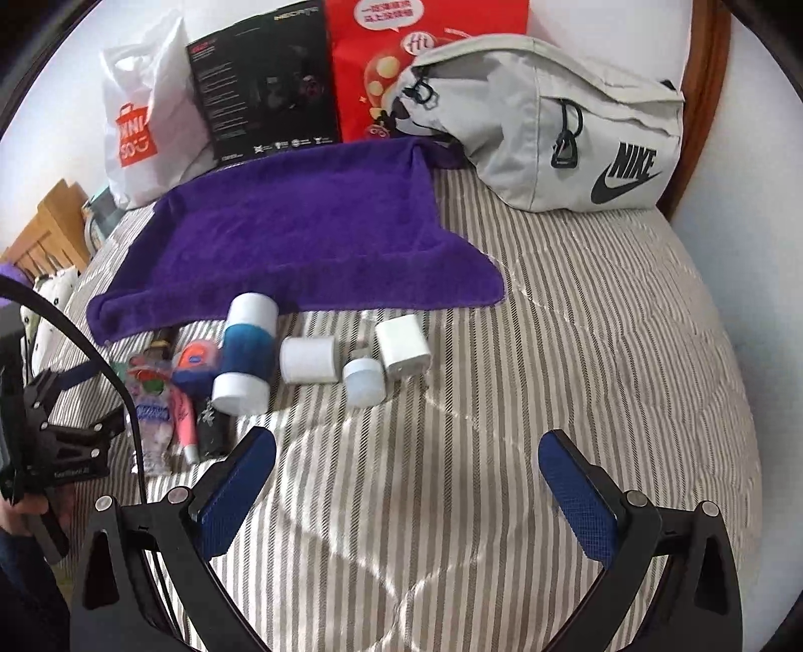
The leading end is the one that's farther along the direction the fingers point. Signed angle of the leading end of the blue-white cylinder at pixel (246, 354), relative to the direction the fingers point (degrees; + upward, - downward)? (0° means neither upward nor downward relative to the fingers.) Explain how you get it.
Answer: Ends: upper (257, 293); lower (239, 416)
Axis, lower to upper (right, down, forward): (-0.10, -0.84, 0.54)
Fingers: (0.02, -0.21, 0.98)
Result: 46
